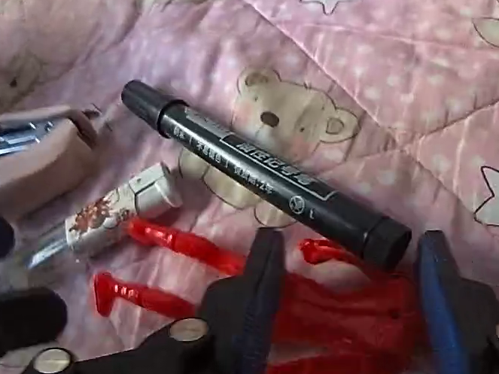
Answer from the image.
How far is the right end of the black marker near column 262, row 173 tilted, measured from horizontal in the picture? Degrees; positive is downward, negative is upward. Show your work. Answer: Ends: right column 404, row 253; left column 125, row 86
Result: 31
